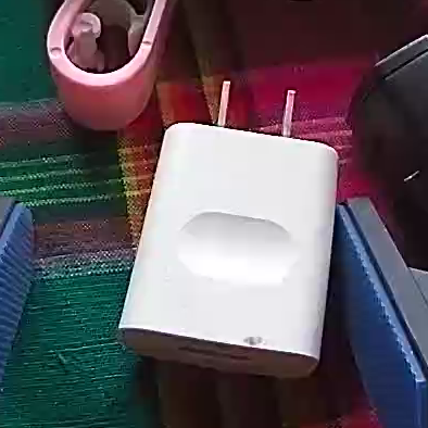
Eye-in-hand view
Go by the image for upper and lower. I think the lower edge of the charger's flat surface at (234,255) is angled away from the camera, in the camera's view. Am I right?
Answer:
no
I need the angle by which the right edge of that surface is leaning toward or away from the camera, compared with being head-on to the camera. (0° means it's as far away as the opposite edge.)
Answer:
away from the camera by 5 deg
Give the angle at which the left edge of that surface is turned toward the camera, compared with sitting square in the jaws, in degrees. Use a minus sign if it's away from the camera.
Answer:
-1
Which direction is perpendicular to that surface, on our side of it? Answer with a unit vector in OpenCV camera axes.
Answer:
x=0.05, y=-0.40, z=-0.91
